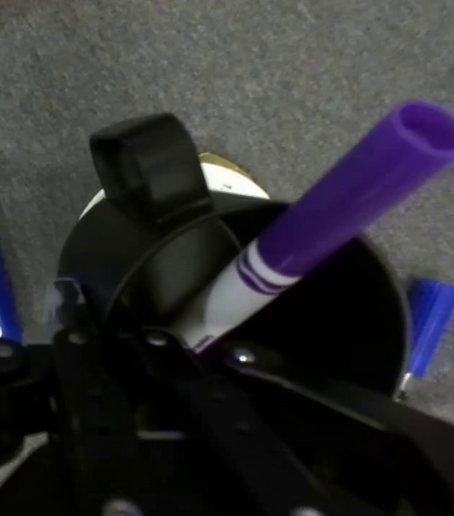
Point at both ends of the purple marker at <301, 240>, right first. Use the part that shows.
<450, 114> and <183, 340>
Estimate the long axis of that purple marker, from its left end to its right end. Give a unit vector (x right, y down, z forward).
(0.44, -0.48, -0.76)
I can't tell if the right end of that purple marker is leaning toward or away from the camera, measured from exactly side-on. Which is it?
toward
